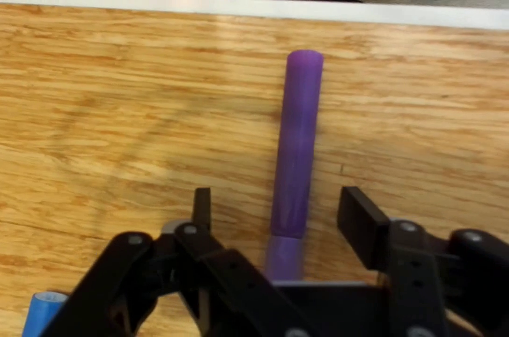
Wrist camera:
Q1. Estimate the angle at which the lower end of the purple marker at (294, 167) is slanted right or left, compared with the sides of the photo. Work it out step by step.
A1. Ends: lower (283, 282); upper (305, 50)
Result: 5° left

